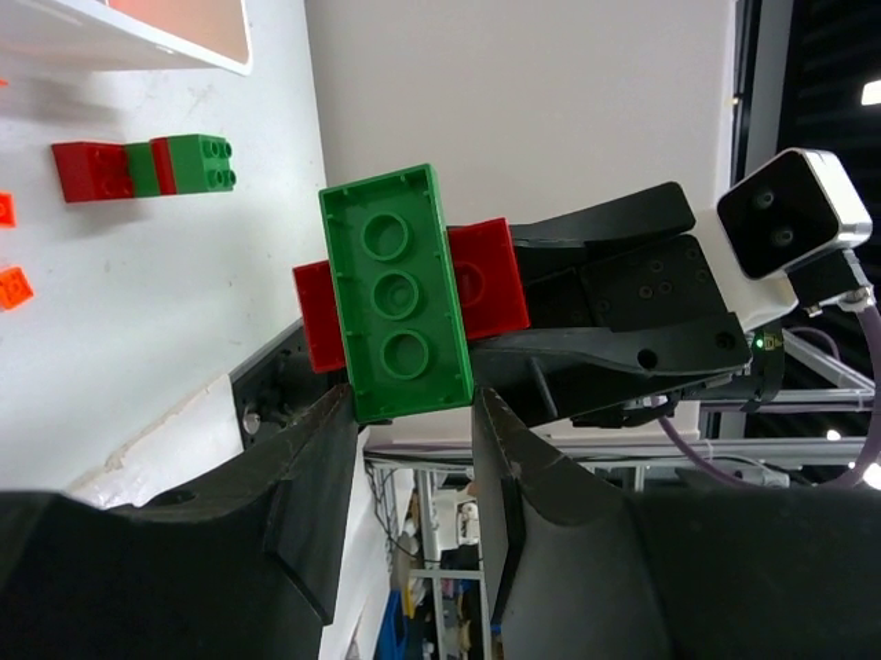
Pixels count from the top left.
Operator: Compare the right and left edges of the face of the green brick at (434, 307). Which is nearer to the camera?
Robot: The right edge.
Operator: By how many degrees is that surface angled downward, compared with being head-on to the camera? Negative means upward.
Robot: -3
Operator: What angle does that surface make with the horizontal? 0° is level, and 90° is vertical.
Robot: 88 degrees.
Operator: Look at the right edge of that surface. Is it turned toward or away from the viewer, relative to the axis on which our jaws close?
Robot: Toward the viewer.
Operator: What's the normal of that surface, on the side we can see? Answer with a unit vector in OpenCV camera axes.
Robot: x=-0.16, y=0.00, z=-0.99
